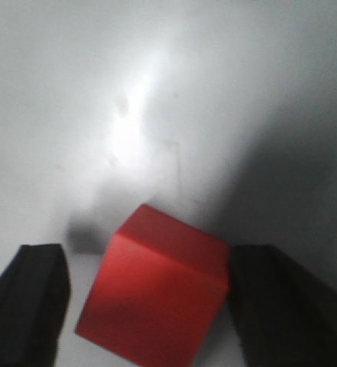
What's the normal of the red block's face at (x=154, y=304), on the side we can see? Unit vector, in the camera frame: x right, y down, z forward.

x=-0.17, y=0.08, z=-0.98

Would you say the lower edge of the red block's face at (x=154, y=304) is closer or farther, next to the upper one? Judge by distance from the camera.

Farther

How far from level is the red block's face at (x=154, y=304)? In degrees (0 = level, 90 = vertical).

4 degrees

